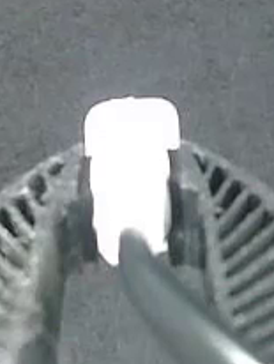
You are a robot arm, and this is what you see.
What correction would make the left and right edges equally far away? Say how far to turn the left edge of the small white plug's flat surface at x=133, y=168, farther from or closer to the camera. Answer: Turn it farther from the camera by 1 degree.
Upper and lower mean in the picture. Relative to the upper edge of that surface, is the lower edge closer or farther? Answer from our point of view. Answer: Closer.
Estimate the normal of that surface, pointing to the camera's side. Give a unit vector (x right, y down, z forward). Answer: (0.01, -0.52, -0.86)
